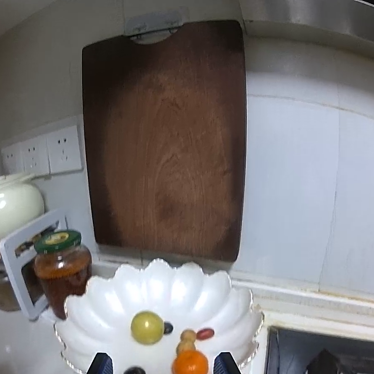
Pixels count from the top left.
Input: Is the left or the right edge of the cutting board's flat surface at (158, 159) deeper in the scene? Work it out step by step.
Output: Normal (right, down, forward): x=-0.29, y=0.16, z=-0.94
Result: left
